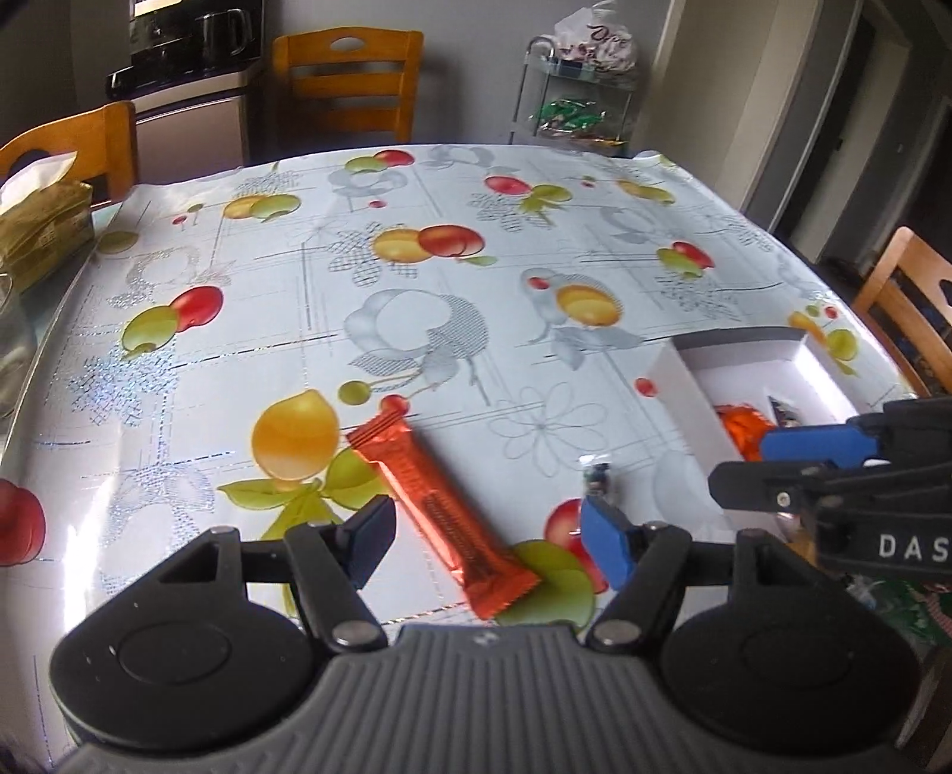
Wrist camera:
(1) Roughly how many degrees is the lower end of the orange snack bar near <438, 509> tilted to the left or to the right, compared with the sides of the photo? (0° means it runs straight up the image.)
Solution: Right by 35 deg.
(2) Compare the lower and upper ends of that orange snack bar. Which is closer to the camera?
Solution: Lower.
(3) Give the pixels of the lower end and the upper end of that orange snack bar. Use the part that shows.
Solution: <511, 606> and <369, 408>
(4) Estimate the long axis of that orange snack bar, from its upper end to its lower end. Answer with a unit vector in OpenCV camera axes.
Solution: [0.57, 0.63, -0.54]
